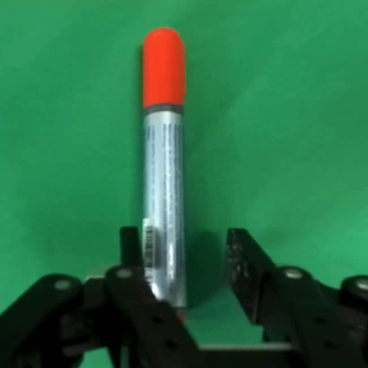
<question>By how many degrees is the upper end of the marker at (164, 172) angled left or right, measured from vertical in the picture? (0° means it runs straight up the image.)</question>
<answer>0 deg</answer>
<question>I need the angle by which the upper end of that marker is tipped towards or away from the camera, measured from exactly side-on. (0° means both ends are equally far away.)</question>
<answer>Away from the camera by 13 deg</answer>
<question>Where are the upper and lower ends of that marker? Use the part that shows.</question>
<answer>(163, 28) and (164, 309)</answer>
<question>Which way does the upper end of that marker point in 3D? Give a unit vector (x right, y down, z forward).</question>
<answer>(-0.01, -0.99, 0.17)</answer>
